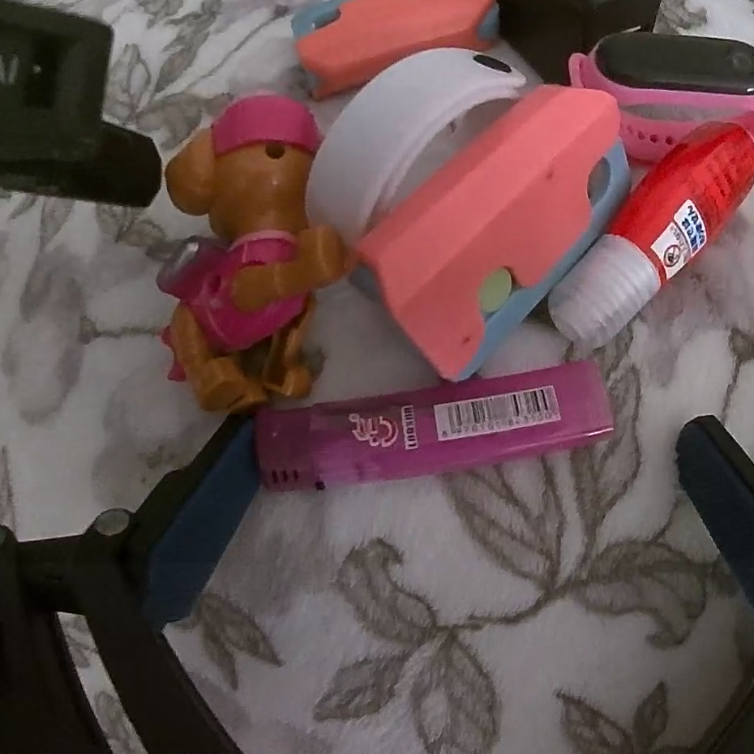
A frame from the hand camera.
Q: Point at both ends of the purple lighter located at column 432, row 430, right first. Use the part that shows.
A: column 608, row 390 and column 254, row 456
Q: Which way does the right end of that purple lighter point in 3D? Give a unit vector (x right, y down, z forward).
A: (0.98, -0.18, -0.12)
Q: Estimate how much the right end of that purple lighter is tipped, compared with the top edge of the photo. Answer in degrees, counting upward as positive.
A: 11
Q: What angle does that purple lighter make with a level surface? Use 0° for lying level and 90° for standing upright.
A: 2 deg
